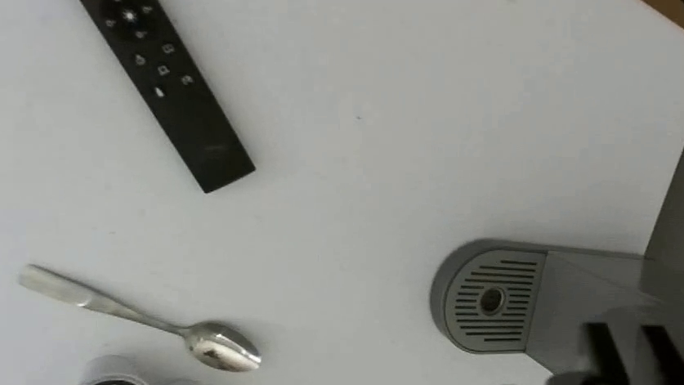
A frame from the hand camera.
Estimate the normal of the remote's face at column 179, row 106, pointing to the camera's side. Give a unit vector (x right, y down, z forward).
x=0.29, y=0.16, z=-0.94

